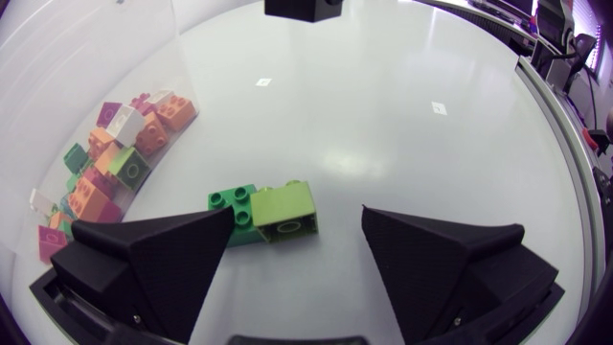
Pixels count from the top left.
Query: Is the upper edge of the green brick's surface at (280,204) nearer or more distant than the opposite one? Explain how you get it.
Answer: Normal (right, down, forward): (-0.13, -0.55, -0.83)
Result: more distant
